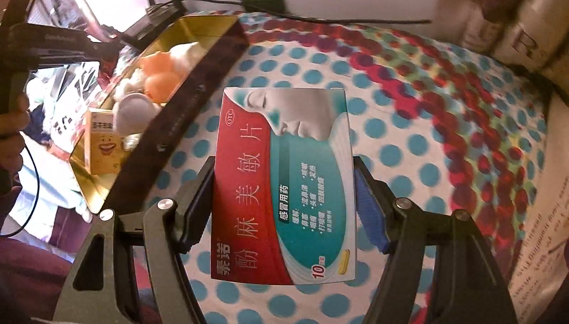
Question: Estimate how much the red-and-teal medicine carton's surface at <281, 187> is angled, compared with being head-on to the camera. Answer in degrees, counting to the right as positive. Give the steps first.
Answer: Normal (right, down, forward): [0.02, -0.25, -0.97]
Result: 1

